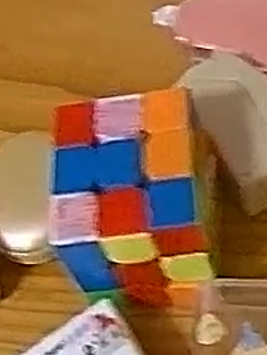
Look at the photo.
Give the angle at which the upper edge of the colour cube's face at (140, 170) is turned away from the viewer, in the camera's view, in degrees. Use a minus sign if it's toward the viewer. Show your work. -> Normal (right, down, forward): [-0.24, -0.52, -0.82]
Result: 33
